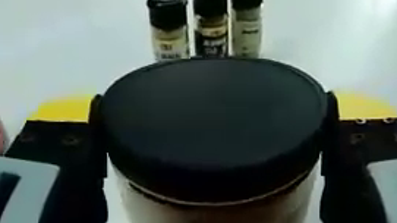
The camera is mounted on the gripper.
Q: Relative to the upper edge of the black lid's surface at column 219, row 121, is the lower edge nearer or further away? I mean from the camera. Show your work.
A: Normal (right, down, forward): x=-0.02, y=-0.81, z=-0.59
Result: nearer
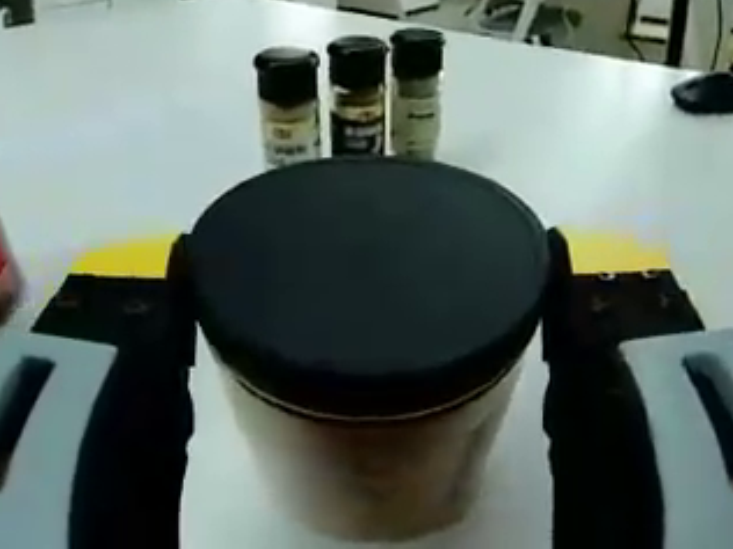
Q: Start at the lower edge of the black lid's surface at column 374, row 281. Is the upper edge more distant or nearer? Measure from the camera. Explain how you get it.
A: Normal (right, down, forward): x=0.01, y=-0.71, z=-0.71
Result: more distant
